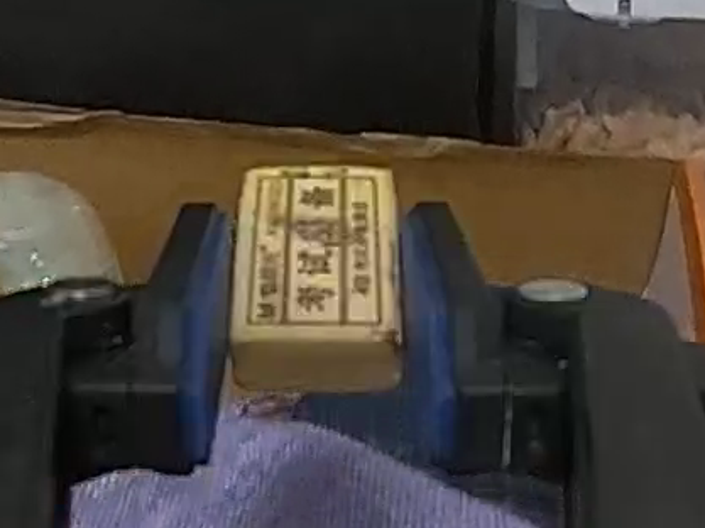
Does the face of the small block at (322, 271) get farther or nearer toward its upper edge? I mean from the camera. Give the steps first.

Normal (right, down, forward): (0.04, -0.82, -0.56)
Result: farther

